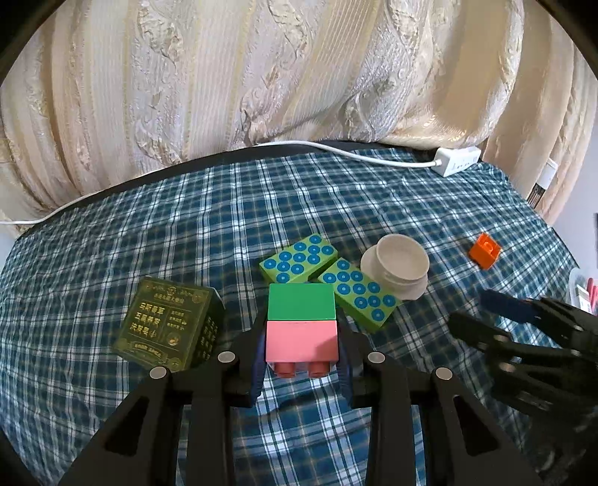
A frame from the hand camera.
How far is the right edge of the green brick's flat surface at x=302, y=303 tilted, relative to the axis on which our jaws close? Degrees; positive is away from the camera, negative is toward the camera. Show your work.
Normal (right, down, forward): (0.01, -0.63, -0.78)
Line between the fingertips: (1.00, 0.01, 0.01)
Result: 0
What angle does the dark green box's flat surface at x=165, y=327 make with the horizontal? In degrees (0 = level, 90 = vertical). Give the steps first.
Normal (right, down, forward): (0.00, -0.69, -0.73)
Up: (0.02, -0.68, -0.73)
Result: 1 deg.
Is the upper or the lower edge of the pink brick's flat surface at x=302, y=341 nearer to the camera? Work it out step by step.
Normal (right, down, forward): (0.00, -0.57, -0.82)
Result: Lower.
